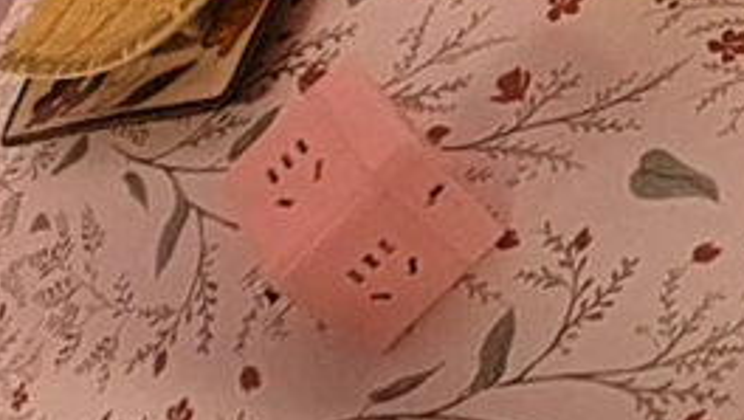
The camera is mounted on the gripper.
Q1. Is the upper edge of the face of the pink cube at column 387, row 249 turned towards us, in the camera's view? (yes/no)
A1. Yes.

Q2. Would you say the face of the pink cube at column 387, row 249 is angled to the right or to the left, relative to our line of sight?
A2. To the right.

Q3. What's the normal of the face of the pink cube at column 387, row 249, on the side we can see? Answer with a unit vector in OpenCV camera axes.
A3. [0.40, 0.57, -0.72]

